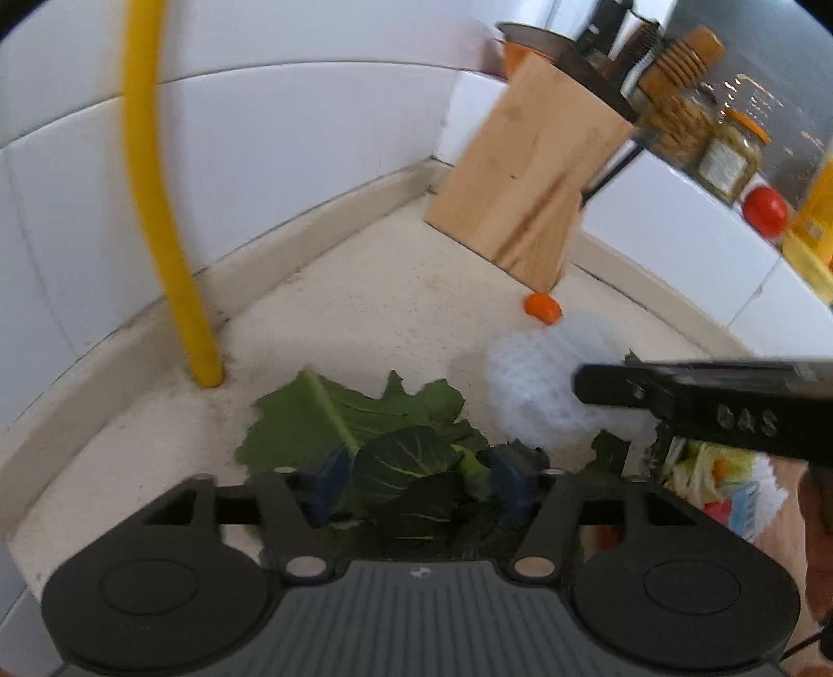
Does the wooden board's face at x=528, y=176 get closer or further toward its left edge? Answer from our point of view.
Further
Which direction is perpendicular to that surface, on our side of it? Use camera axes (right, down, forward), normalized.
(-0.58, 0.47, -0.66)
